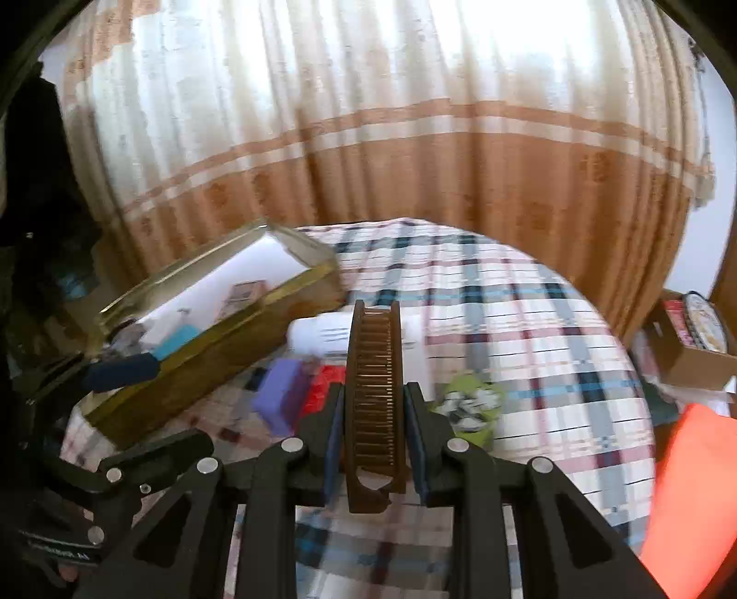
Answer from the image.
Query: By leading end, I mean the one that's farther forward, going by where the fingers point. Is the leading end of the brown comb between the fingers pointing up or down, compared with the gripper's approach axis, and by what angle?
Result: Up by 39 degrees.
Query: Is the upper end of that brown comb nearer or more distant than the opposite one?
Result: More distant.
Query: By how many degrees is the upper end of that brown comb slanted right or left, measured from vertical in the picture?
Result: 0 degrees.
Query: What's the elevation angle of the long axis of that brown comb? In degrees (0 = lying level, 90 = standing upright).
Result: 14 degrees.
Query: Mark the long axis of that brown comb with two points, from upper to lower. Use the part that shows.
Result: 375,300 and 374,513
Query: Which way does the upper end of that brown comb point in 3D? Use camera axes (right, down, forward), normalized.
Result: x=0.02, y=-0.77, z=0.64
